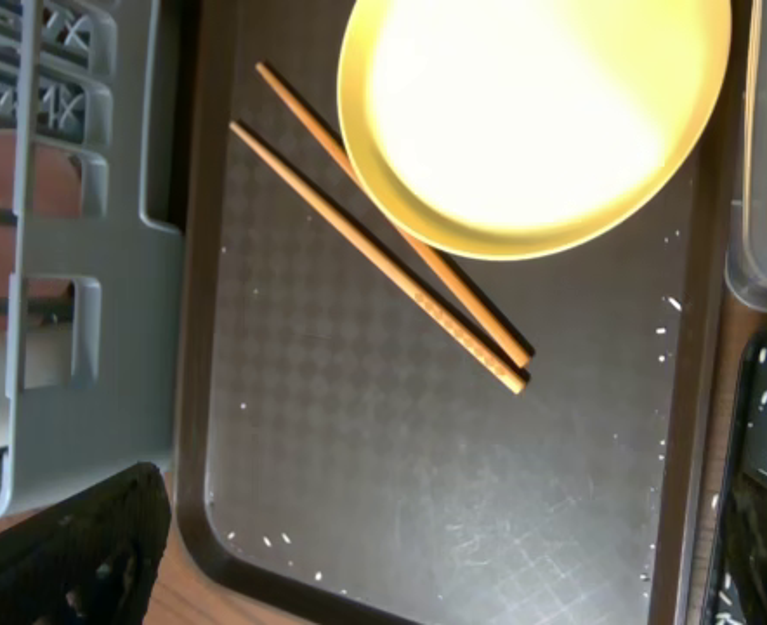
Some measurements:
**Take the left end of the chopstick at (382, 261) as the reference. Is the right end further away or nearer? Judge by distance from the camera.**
nearer

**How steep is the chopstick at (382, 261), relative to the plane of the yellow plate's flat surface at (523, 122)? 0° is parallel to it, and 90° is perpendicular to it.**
0 deg

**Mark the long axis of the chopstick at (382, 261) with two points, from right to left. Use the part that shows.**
(522, 388) and (231, 122)

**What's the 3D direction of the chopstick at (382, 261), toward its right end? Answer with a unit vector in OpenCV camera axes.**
(0.68, 0.65, -0.36)

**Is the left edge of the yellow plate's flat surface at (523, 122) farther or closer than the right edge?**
farther

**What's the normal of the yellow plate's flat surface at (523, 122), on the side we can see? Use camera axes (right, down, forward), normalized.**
(-0.49, 0.02, -0.87)

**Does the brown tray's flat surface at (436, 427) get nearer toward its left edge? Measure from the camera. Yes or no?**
no

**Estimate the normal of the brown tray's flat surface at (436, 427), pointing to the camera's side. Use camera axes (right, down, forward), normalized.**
(-0.49, 0.02, -0.87)

